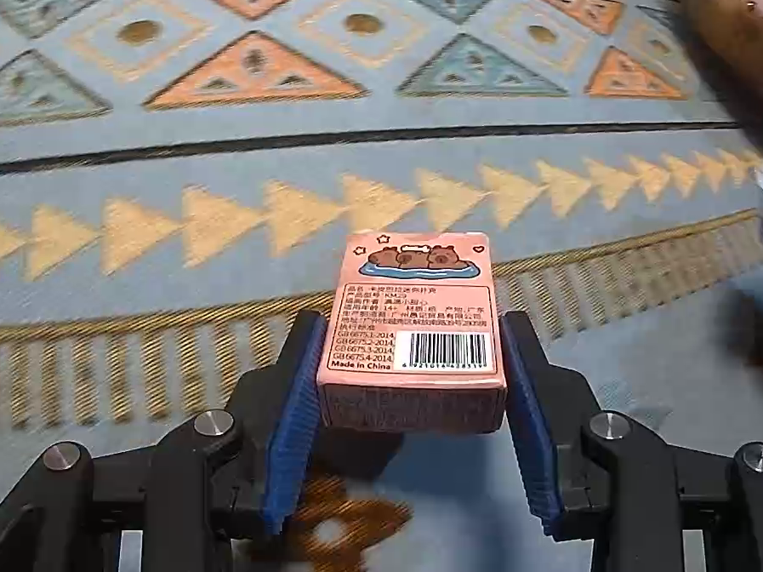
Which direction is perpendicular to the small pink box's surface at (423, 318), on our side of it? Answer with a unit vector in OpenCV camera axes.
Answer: (-0.08, -0.77, -0.63)
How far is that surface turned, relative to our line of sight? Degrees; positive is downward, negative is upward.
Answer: -47
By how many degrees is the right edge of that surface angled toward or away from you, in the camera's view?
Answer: 3 degrees toward me
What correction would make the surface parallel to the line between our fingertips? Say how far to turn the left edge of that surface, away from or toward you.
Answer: Turn it 3 degrees toward me
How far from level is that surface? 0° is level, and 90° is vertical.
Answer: 32 degrees
